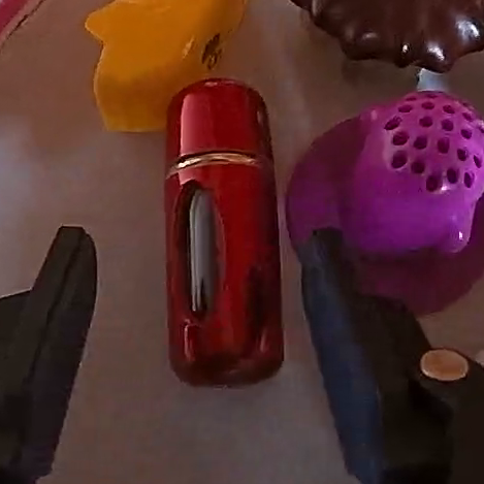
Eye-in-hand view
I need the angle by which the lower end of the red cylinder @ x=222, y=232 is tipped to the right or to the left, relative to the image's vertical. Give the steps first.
Ends: lower x=228, y=386; upper x=216, y=77
Result: 2° to the right

